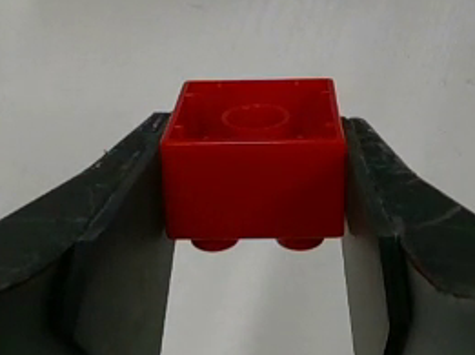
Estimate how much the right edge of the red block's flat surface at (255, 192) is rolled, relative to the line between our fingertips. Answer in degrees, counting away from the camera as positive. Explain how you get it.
Normal (right, down, forward): (-0.09, 0.50, -0.86)
Line between the fingertips: (1.00, 0.00, -0.07)
Result: -2
